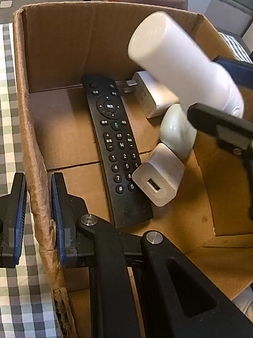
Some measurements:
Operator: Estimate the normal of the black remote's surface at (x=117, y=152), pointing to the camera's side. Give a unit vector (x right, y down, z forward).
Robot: (0.36, -0.23, -0.90)
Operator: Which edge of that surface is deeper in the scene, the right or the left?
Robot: the right edge
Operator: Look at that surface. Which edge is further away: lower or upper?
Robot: the upper edge
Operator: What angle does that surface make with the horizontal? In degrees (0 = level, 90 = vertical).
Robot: 1°
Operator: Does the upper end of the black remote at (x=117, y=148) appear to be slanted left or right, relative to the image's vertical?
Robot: left
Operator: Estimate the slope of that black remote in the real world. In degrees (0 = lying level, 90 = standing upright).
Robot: 1°
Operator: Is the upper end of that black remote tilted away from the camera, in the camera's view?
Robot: yep
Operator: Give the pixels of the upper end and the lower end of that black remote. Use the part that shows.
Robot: (x=97, y=72) and (x=129, y=226)
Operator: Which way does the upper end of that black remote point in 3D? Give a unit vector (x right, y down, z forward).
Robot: (-0.20, -0.97, 0.16)
